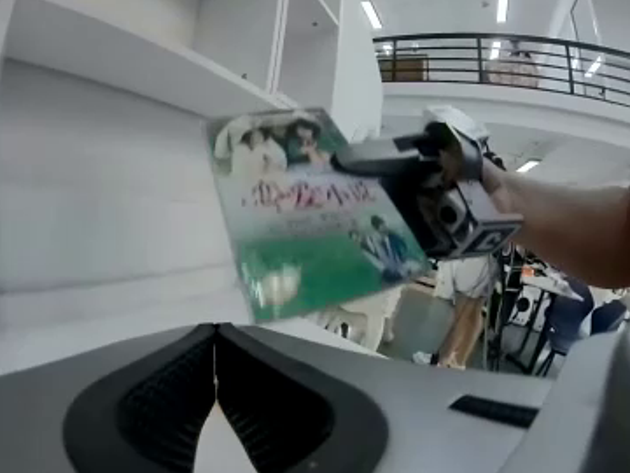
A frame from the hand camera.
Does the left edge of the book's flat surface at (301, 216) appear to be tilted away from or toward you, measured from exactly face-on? Toward.
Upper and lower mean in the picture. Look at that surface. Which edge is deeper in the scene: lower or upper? Upper.
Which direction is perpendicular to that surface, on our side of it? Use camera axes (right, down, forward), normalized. x=0.29, y=-0.47, z=-0.83
